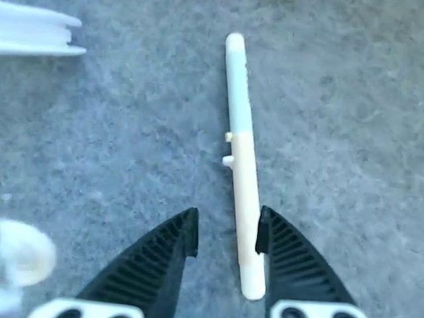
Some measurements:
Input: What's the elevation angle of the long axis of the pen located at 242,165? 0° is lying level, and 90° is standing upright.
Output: 0°
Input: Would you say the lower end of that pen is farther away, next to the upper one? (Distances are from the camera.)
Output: No
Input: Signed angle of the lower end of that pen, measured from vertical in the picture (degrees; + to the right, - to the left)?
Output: 4
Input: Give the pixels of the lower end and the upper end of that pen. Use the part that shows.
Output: 252,299 and 232,33
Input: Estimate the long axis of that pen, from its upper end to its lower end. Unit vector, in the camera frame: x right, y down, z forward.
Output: x=0.05, y=0.96, z=-0.27
